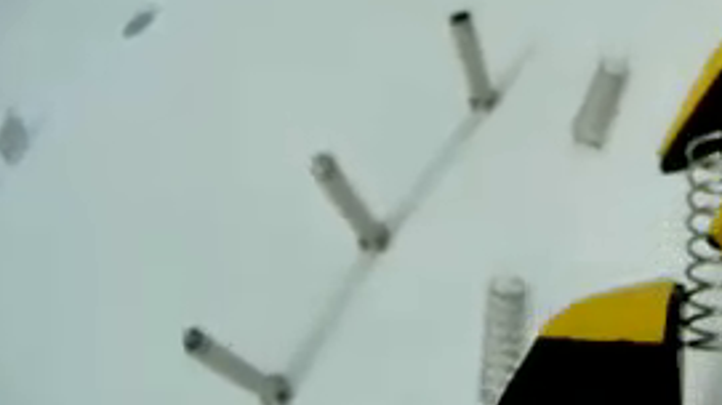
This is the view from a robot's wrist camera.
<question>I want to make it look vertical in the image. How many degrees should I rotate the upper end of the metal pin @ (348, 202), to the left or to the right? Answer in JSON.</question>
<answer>{"turn": "right", "degrees": 35}</answer>
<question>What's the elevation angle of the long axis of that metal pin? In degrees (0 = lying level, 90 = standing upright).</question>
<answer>90 deg</answer>
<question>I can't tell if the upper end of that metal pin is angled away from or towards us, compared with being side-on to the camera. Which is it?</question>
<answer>towards</answer>
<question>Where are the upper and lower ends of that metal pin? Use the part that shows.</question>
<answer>(316, 155) and (383, 248)</answer>
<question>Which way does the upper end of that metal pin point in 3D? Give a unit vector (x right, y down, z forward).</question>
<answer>x=-0.38, y=-0.54, z=-0.75</answer>
